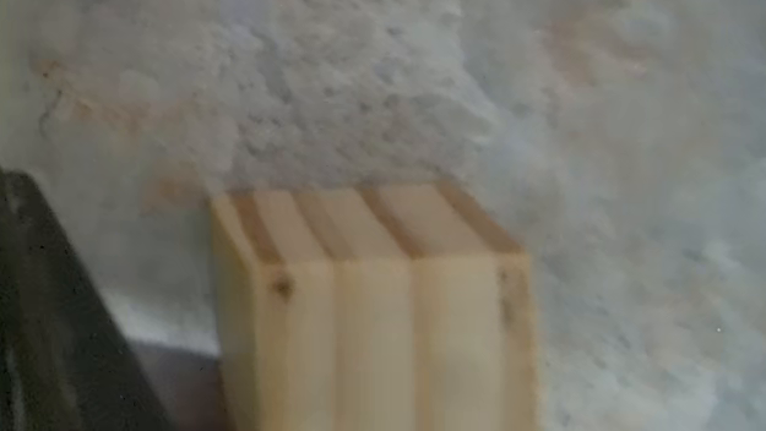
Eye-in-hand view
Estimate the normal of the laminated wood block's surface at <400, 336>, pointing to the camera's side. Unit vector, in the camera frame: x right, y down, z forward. [0.39, 0.45, -0.80]
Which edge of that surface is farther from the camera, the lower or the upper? Lower
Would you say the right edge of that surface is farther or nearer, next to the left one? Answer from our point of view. Farther
